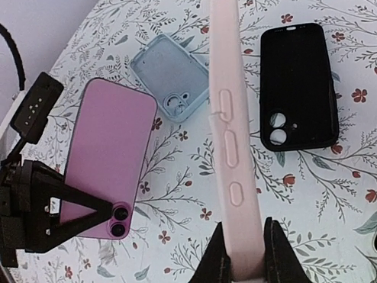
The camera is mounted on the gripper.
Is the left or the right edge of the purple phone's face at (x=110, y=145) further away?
right

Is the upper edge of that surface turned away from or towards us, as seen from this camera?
towards

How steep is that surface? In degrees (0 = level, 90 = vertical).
64 deg

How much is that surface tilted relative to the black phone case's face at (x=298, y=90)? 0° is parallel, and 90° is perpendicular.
66 deg

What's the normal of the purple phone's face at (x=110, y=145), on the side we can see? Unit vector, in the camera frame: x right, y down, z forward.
x=0.45, y=0.19, z=-0.87

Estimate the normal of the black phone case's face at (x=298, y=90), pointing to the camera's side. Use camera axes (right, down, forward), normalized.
x=-0.51, y=-0.31, z=-0.80

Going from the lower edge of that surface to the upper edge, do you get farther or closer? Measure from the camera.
farther

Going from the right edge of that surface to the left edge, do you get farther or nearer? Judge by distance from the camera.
farther

